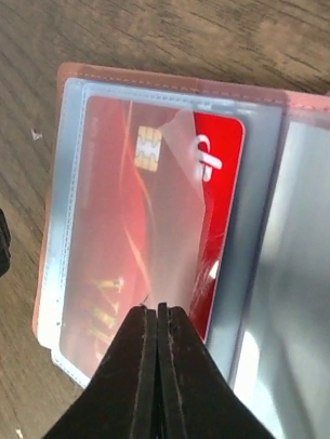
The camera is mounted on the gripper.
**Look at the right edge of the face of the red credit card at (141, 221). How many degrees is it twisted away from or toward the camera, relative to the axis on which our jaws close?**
43 degrees toward the camera

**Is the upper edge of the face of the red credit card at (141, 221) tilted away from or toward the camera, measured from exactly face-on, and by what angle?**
8 degrees toward the camera

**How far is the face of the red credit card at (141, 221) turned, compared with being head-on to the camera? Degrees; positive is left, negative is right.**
45

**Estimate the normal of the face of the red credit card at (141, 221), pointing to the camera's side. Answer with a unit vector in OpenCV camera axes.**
(-0.66, 0.09, -0.74)

